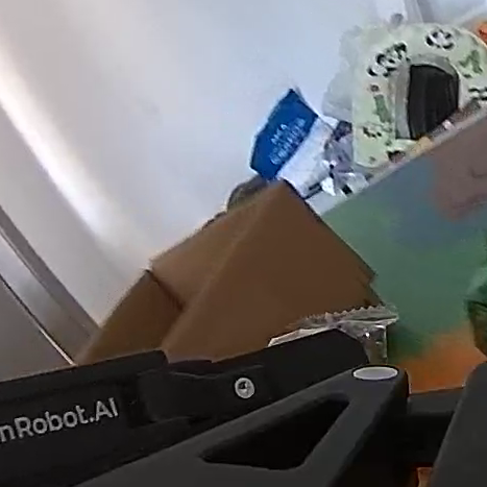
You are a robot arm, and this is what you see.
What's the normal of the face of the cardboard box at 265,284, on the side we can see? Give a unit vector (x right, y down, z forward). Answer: (0.50, -0.43, -0.75)
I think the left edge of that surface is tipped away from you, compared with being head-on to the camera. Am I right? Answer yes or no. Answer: No.
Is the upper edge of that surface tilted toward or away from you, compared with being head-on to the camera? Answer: Away.
